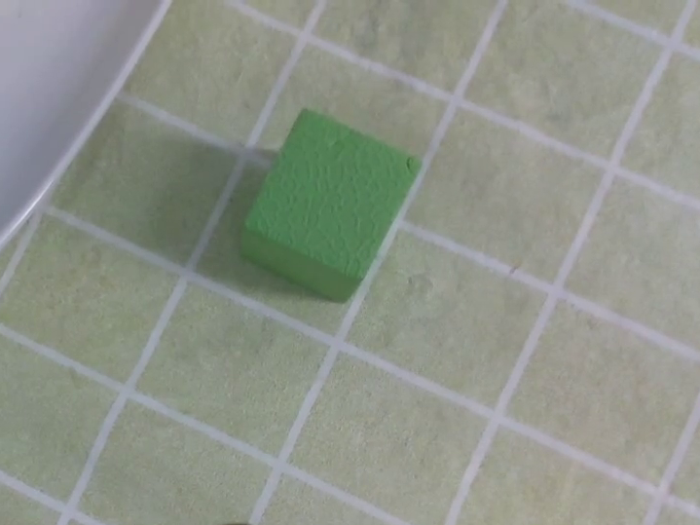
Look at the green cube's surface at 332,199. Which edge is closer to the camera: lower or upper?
Lower

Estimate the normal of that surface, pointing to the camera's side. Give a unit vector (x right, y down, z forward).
x=0.16, y=-0.24, z=-0.96

